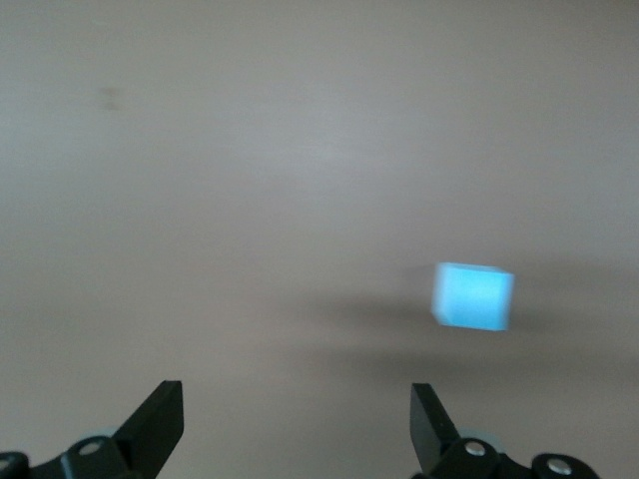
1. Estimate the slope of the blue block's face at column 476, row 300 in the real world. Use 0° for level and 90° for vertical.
7°
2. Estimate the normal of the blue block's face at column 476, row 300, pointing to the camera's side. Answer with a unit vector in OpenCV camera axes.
x=-0.20, y=-0.01, z=-0.98
